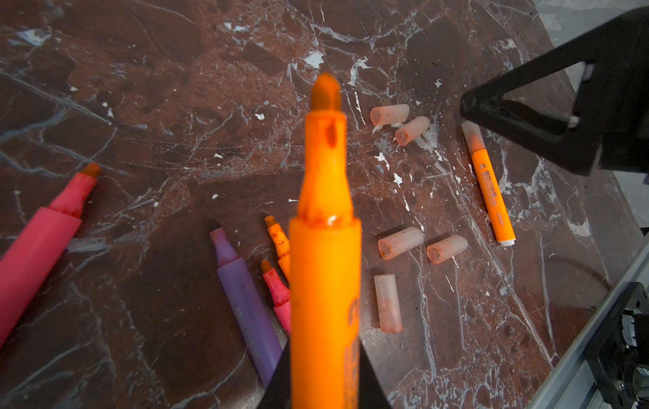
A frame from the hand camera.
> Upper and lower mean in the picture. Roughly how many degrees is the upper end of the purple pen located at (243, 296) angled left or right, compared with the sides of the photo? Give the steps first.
Ends: upper (213, 222); lower (277, 378)
Result: left by 22°
